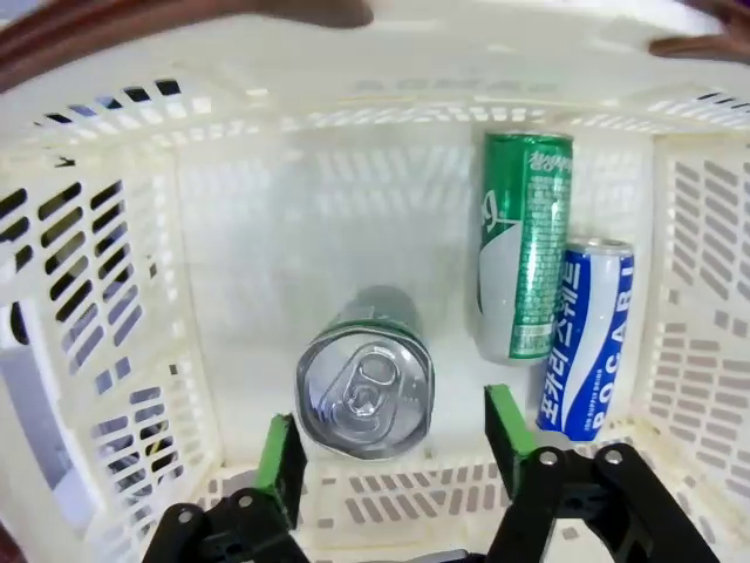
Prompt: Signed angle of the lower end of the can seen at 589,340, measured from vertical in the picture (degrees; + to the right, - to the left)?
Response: -10

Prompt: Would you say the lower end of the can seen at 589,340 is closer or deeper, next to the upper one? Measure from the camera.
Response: Deeper

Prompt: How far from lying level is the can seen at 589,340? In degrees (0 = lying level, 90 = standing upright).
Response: 1 degree

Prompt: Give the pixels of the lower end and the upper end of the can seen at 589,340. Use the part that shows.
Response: 567,439 and 603,239

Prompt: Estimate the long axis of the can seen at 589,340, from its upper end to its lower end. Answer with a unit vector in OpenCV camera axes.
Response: [-0.02, 0.97, 0.23]

